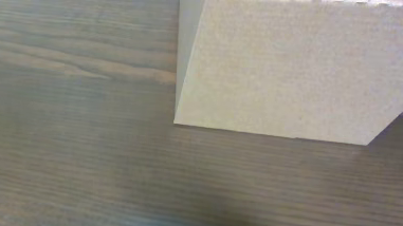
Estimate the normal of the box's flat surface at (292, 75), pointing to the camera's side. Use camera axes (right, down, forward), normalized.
(0.02, 0.69, -0.72)

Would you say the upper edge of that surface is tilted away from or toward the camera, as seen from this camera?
toward

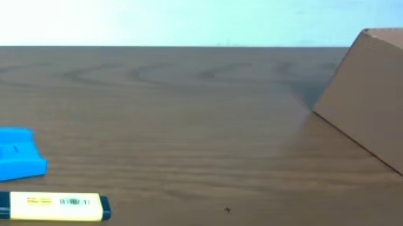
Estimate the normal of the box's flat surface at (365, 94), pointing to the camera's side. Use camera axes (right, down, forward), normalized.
(-0.84, 0.08, -0.53)

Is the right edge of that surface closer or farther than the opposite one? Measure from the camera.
closer

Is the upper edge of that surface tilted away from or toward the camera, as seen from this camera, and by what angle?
toward by 3 deg

